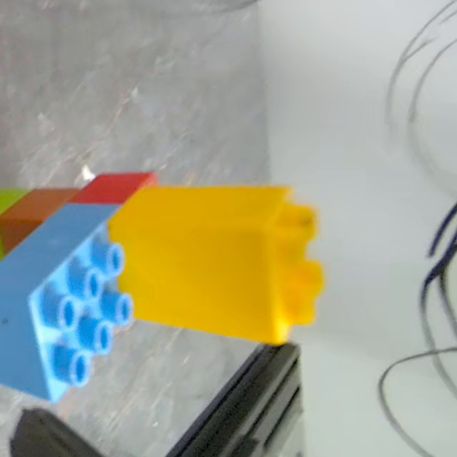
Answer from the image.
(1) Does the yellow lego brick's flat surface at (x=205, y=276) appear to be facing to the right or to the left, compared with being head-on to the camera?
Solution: Left.
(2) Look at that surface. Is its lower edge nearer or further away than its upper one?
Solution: Further away.
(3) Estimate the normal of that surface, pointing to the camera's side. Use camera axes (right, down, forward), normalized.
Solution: x=-0.21, y=0.31, z=-0.93
